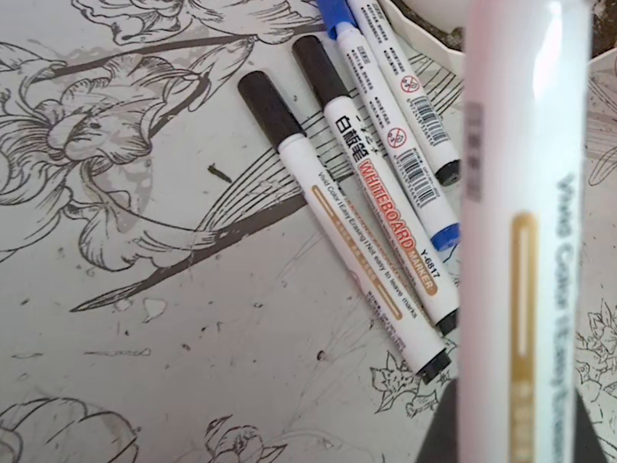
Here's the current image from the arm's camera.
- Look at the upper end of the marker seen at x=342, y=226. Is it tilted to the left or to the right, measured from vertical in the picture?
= left
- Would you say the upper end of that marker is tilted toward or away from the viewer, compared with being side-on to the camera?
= away
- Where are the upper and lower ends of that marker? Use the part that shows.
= x=247, y=74 and x=436, y=376
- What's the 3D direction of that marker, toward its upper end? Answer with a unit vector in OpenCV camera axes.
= (-0.51, -0.80, 0.32)
